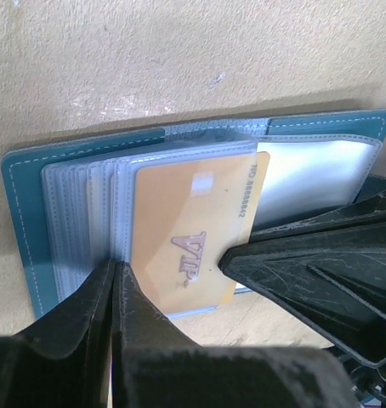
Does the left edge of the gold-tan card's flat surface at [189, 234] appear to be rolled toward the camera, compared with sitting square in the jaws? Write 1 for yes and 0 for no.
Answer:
1
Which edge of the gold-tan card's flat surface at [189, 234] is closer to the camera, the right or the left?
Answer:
left
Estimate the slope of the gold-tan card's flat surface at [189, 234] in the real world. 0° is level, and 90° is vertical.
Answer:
5 degrees
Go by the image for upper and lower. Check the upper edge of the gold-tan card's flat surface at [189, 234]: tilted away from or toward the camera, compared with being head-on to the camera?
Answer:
toward
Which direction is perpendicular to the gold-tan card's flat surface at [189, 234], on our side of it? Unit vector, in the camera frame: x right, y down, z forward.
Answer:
x=0.39, y=0.55, z=-0.74
